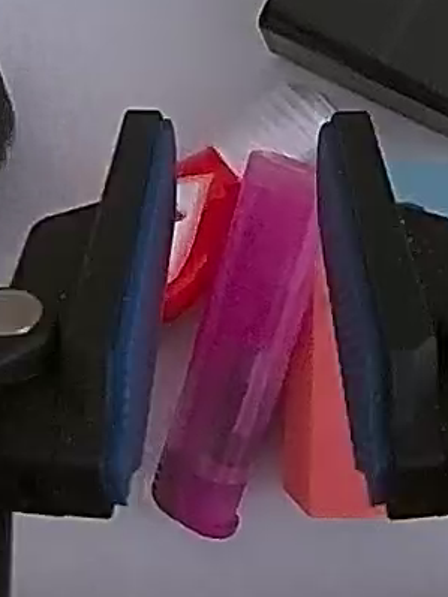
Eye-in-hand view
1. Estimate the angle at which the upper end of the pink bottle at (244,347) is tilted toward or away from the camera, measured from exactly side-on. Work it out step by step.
Ends: upper (299,158); lower (185,532)
Axis, lower to upper (right, down, forward): [0.26, -0.93, -0.27]
Result: toward by 19 degrees
